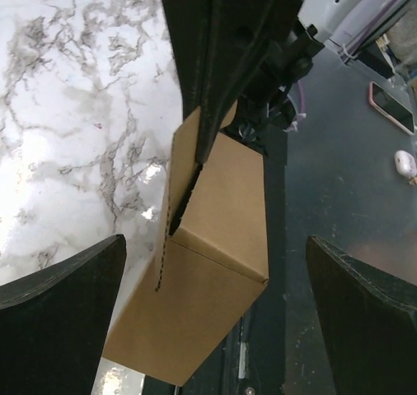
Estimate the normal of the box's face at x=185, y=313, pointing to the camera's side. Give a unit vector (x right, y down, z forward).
x=-0.12, y=0.46, z=-0.88
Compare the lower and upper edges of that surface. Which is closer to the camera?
upper
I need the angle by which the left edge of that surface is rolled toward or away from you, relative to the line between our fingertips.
away by 4°
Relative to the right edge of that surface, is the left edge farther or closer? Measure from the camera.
farther
